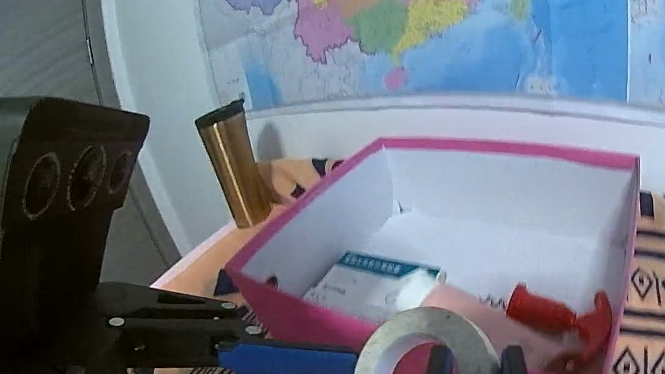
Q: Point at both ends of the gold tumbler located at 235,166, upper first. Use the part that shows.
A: 216,108 and 257,223
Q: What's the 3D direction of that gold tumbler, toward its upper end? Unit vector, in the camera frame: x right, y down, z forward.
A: x=-0.26, y=-0.87, z=-0.43
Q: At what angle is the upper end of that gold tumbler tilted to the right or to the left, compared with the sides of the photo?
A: to the left by 20°
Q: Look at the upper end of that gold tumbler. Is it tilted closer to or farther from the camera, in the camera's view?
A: closer to the camera
